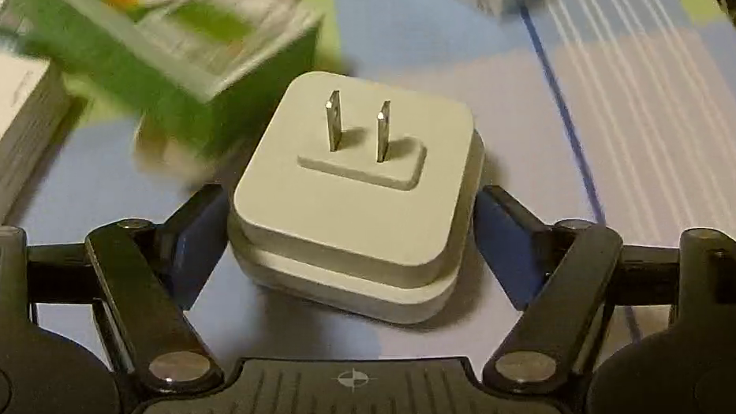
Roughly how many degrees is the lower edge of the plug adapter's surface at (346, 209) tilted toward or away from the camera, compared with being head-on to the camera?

toward by 28°

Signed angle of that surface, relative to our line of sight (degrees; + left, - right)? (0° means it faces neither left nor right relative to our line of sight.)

3

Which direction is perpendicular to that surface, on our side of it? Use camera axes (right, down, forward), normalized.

x=-0.02, y=-0.47, z=-0.88

